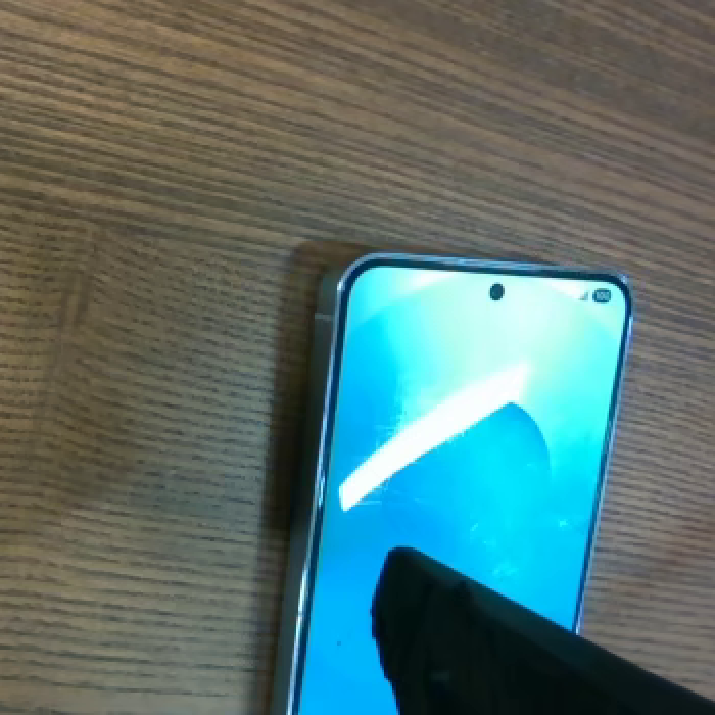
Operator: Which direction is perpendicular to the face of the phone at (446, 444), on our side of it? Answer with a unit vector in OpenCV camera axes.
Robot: [0.58, 0.14, -0.80]
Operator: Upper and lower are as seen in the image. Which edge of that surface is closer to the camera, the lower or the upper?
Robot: the upper edge
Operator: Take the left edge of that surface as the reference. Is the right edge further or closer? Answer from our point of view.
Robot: further
